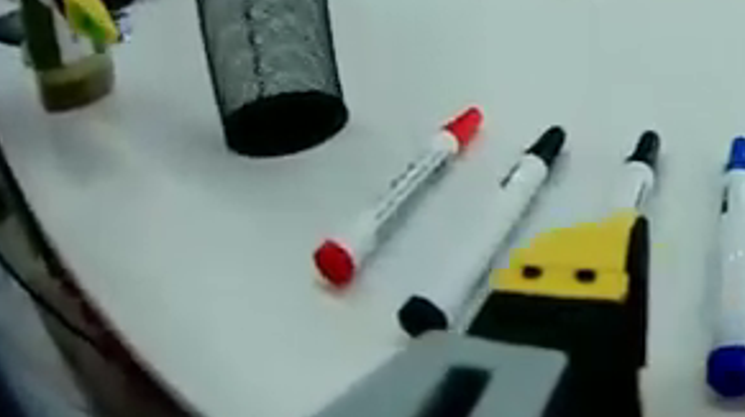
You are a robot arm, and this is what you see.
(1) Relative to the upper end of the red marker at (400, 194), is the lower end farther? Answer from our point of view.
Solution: no
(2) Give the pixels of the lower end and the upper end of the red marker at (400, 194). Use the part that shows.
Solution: (325, 278) and (479, 110)
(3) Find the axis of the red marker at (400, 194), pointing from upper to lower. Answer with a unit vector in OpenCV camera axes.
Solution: (-0.55, 0.55, -0.63)
